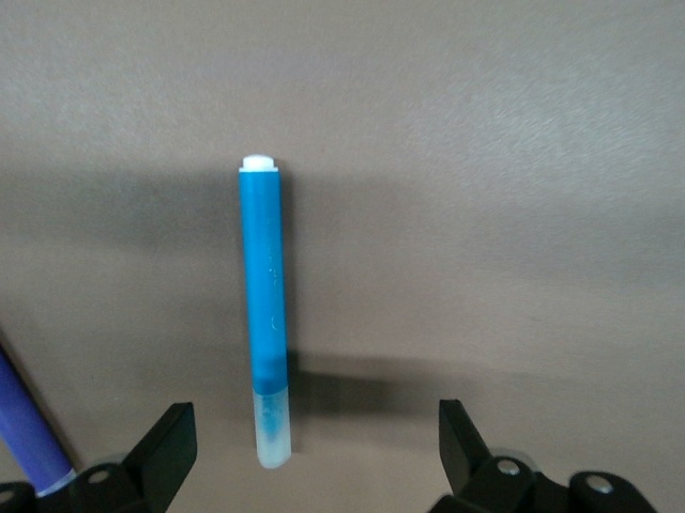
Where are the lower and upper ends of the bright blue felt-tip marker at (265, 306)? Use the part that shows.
(274, 467) and (256, 155)
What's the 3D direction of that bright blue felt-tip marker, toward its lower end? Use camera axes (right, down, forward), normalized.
(0.02, 0.98, 0.20)
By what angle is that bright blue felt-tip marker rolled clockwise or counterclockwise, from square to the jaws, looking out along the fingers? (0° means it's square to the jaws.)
0 degrees
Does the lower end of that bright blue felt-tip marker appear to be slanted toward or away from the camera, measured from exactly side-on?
Away from the camera
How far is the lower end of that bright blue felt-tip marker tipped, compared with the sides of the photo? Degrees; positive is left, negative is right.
-3
